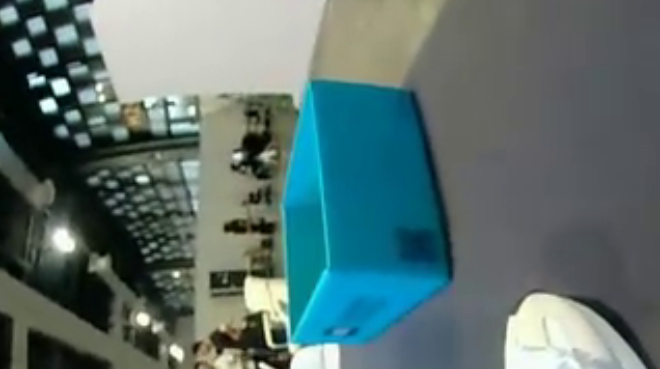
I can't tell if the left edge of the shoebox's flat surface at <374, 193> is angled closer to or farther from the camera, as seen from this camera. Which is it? closer to the camera
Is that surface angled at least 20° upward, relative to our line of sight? yes
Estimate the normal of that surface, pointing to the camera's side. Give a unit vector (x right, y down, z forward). x=0.20, y=-0.54, z=-0.81
